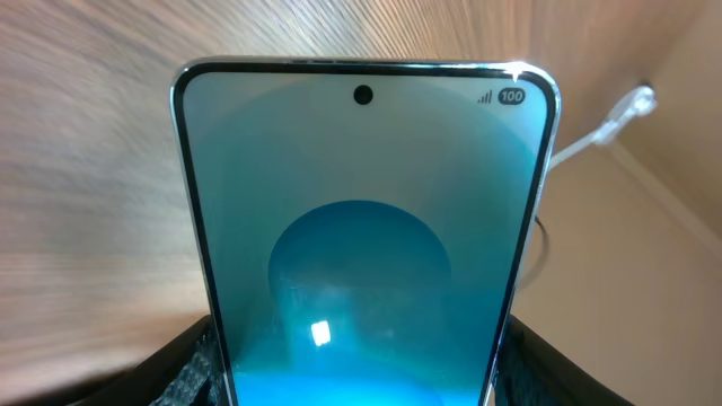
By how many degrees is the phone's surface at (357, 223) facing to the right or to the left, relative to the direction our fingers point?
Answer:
2 deg to the left
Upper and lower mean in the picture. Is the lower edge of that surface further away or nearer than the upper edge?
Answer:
further away
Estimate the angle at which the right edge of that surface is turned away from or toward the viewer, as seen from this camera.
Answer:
3 deg toward the viewer
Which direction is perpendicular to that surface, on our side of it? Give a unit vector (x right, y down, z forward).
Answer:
(-0.03, 0.40, -0.92)
